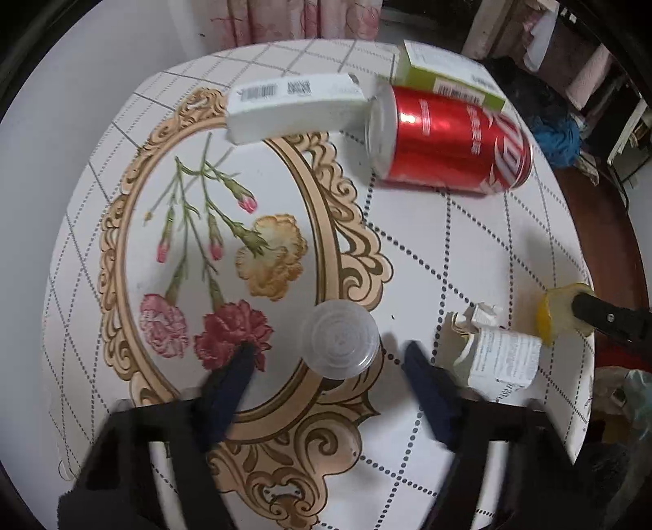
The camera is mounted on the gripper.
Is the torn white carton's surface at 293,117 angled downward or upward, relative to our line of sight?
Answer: Downward
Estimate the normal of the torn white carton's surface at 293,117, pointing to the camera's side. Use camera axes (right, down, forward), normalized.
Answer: x=0.14, y=0.94, z=-0.32
